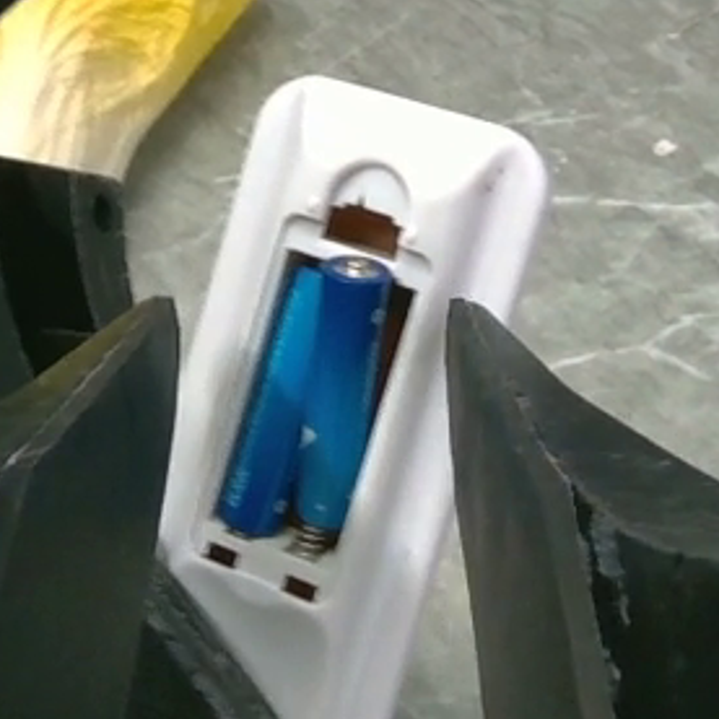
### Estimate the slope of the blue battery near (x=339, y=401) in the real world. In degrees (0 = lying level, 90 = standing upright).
33°

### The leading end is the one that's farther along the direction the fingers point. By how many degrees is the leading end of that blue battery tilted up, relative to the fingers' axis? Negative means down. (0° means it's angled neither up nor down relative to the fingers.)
44

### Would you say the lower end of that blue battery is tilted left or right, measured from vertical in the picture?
left

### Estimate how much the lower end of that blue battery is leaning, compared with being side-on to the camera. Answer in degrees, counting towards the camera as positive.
-15

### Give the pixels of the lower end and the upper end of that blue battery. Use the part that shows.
(x=313, y=553) and (x=362, y=257)

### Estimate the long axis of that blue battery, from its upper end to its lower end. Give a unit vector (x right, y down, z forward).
(-0.16, 0.96, 0.22)

